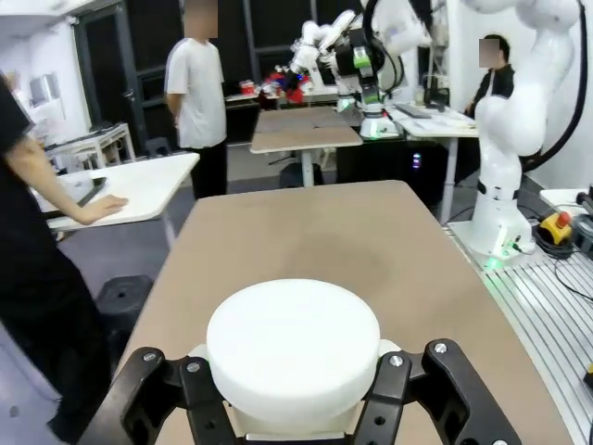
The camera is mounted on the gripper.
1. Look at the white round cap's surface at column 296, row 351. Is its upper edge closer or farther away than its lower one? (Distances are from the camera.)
Farther away.
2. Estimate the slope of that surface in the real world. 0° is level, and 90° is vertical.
4°.
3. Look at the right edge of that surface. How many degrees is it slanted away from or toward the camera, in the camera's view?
Toward by 2°.
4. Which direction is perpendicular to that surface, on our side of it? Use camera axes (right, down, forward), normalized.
x=-0.03, y=-0.88, z=-0.48
